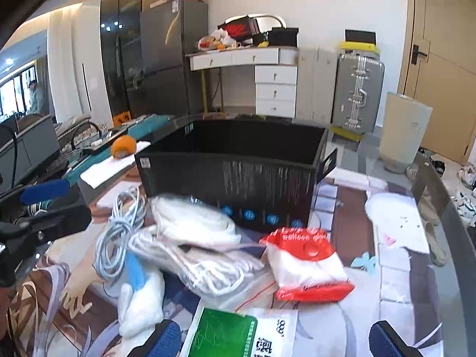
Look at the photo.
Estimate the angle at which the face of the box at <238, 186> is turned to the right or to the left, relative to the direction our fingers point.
18° to the left
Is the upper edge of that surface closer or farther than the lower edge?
closer
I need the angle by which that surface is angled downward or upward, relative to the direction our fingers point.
33° downward
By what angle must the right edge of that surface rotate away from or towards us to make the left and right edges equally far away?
turn it 26° away from us
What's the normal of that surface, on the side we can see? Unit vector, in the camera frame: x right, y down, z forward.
(-0.38, 0.46, -0.80)
